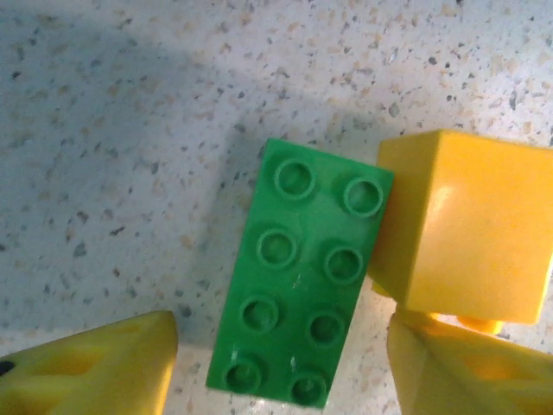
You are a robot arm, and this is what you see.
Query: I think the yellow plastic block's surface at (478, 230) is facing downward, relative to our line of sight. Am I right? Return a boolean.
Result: True
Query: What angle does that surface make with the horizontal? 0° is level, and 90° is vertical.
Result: 3 deg
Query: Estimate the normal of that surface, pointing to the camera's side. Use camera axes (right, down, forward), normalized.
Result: (0.04, 0.09, -1.00)
